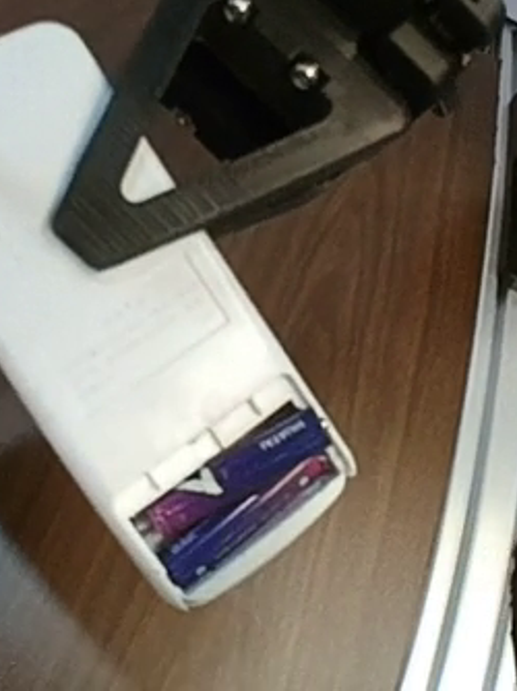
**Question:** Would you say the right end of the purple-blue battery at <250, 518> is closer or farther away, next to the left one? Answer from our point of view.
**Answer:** farther away

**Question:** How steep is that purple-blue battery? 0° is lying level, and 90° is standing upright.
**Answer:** 9 deg

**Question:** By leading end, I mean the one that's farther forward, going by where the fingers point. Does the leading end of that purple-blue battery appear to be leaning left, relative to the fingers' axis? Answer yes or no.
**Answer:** no

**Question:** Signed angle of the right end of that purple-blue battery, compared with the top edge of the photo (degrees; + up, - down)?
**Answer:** 34

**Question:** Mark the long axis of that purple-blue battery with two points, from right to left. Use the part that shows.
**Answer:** <331, 461> and <167, 573>

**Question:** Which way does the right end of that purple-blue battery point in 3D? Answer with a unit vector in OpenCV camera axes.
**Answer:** x=0.80, y=-0.50, z=0.33

